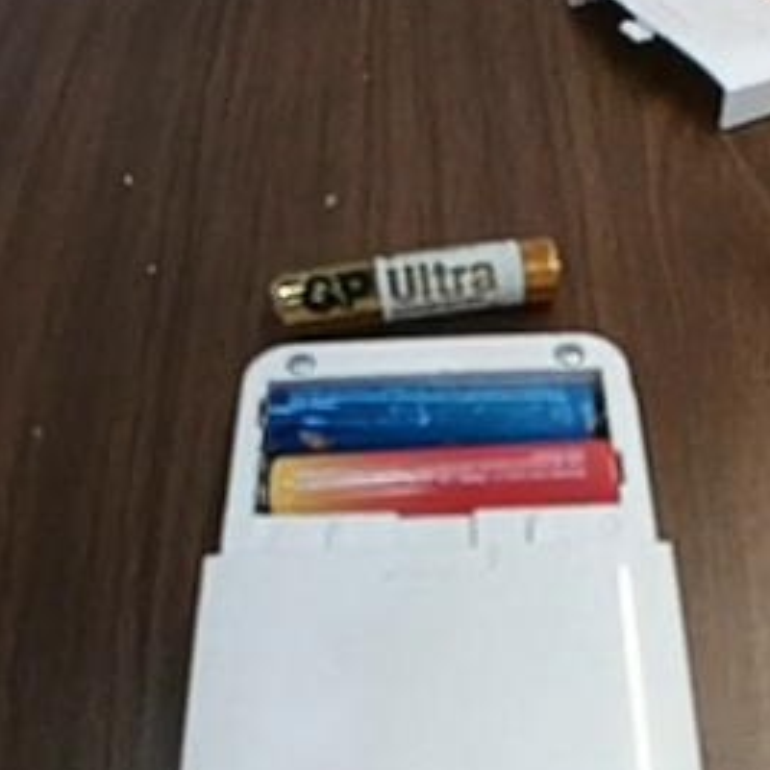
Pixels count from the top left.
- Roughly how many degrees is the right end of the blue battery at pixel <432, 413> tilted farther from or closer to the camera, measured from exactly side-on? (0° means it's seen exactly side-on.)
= closer by 2 degrees
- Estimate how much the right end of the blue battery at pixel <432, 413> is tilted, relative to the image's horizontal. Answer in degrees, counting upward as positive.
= 2
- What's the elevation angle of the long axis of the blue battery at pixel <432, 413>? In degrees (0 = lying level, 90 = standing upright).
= 0 degrees
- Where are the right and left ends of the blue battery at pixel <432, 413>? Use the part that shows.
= <600, 407> and <265, 421>
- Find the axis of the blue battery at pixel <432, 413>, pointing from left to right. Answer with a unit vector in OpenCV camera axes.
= [1.00, -0.04, -0.08]
